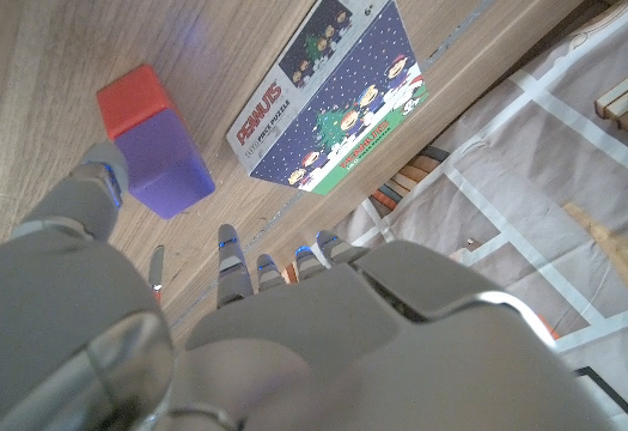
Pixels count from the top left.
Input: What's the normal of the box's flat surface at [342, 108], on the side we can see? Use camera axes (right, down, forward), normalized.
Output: x=0.52, y=0.79, z=-0.33
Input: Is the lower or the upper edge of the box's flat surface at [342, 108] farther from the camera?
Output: lower
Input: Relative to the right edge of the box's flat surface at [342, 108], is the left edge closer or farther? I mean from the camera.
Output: closer
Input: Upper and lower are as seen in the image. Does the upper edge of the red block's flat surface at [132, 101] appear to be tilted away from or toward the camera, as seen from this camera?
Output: away
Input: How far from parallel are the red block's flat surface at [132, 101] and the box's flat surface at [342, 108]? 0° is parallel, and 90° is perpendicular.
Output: 89 degrees
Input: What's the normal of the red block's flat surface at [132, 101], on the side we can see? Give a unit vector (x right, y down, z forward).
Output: x=-0.02, y=-0.37, z=-0.93
